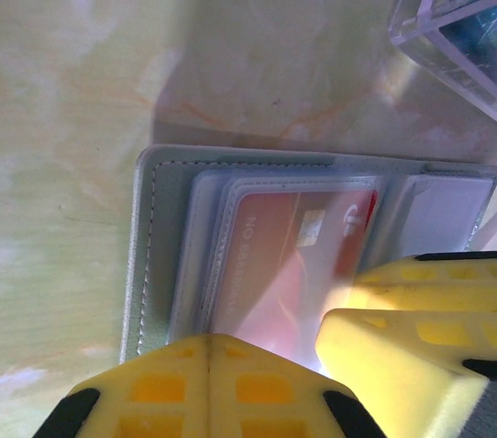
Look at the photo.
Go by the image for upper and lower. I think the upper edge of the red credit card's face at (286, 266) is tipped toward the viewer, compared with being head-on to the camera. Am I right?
yes
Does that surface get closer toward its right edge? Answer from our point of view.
no
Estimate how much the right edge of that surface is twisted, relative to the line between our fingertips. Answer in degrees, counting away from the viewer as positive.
31
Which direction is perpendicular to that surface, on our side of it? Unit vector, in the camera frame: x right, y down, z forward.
x=0.59, y=0.36, z=-0.72
